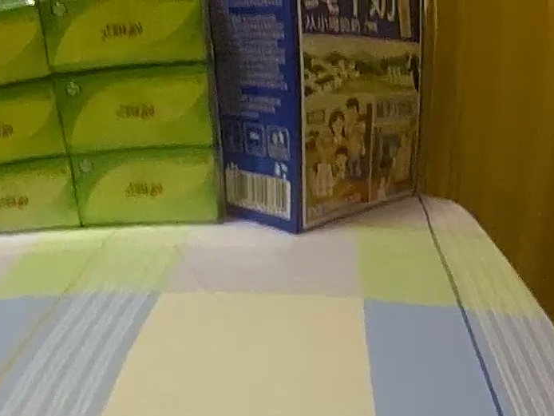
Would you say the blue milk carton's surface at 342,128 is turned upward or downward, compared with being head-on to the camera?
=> downward
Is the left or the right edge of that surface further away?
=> the right edge
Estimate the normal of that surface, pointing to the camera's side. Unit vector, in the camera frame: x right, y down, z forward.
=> (0.76, 0.20, -0.61)
